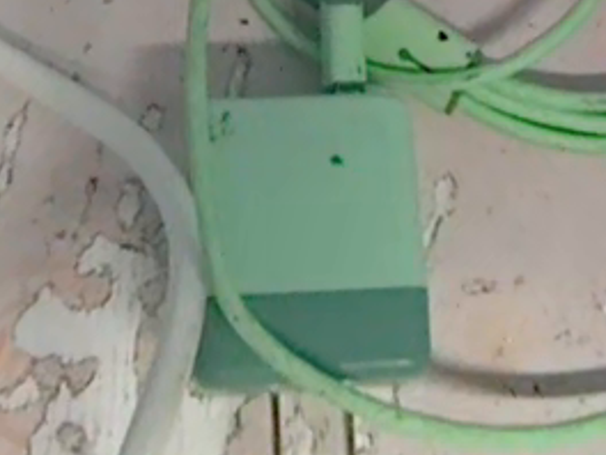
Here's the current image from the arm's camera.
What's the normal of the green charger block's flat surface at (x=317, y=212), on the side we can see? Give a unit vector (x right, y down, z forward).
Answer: x=0.04, y=-0.24, z=-0.97
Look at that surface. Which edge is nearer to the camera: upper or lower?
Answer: lower
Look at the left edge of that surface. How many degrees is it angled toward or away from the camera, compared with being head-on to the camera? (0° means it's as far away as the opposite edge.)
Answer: 3° toward
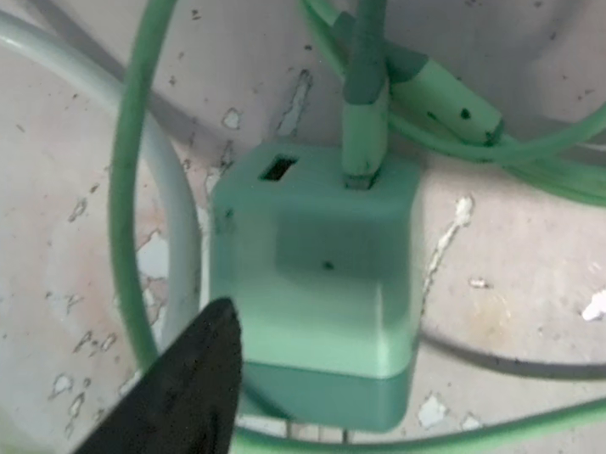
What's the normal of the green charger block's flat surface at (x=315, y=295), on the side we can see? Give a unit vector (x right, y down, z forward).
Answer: x=-0.33, y=0.42, z=-0.84
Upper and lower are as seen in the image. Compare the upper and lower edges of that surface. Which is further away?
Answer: lower
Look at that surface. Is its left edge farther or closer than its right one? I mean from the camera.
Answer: farther
